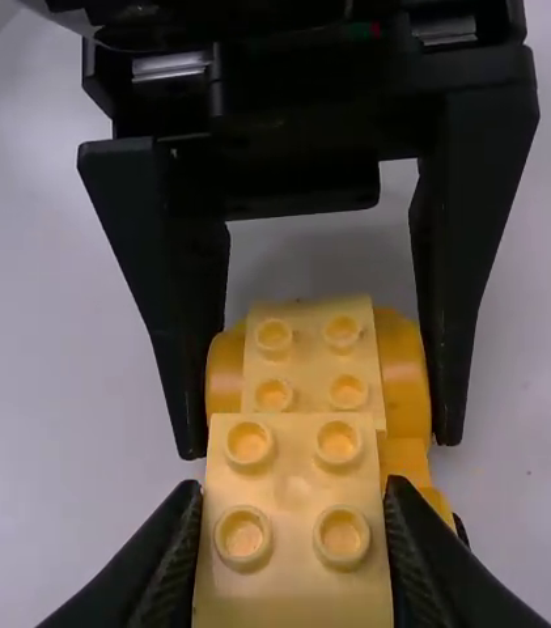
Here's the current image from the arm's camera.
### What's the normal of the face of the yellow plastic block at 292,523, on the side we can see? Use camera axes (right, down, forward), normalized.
(-0.10, -0.61, -0.78)

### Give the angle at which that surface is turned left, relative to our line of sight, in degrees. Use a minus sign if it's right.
5

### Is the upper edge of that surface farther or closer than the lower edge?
farther

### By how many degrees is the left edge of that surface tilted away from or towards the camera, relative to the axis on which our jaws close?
away by 4 deg

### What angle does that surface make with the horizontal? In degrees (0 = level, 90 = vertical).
3 deg

